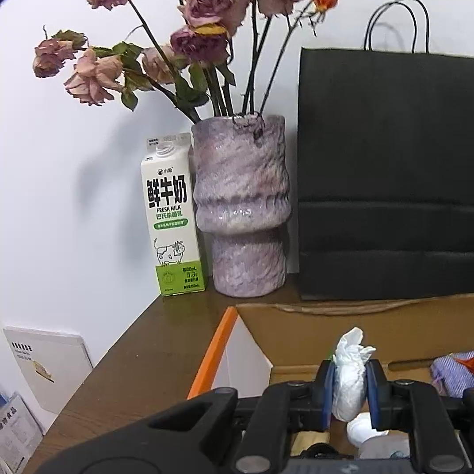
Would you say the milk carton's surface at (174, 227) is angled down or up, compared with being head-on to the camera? Down
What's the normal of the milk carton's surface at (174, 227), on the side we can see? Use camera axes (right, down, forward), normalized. (-0.03, 0.23, -0.97)
